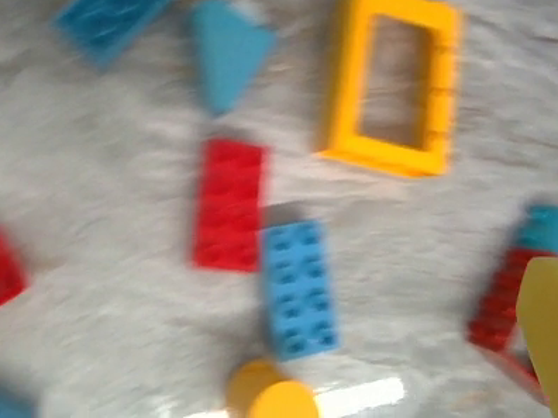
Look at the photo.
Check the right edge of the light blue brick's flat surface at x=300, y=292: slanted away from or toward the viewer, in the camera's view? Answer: Away
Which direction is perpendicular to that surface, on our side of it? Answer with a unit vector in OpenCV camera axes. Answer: x=0.32, y=0.01, z=-0.95
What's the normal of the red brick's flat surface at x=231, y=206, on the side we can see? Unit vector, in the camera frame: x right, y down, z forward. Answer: x=0.32, y=0.03, z=-0.95
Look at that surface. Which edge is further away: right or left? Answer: Right
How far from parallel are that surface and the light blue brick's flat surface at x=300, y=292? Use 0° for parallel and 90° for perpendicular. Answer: 1°
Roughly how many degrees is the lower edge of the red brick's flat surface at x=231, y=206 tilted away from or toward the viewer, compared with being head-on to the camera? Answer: Away by 2°
